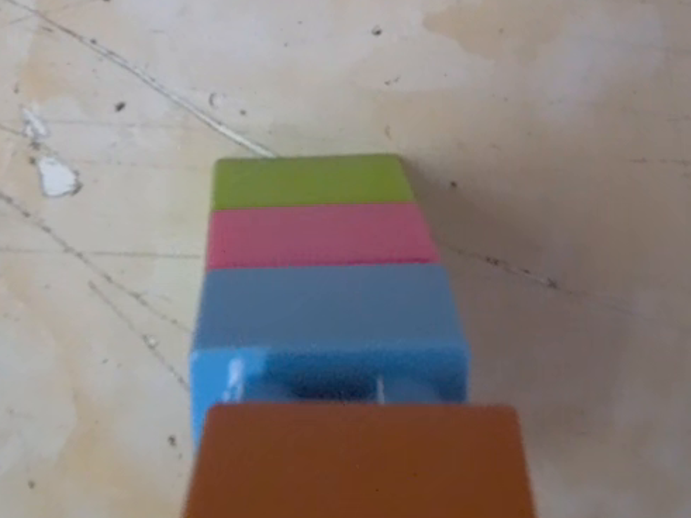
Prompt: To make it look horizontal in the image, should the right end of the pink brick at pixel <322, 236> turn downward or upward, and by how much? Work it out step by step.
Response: Ends: right <437, 231>; left <207, 240>
Result: Turn it 2 degrees downward.

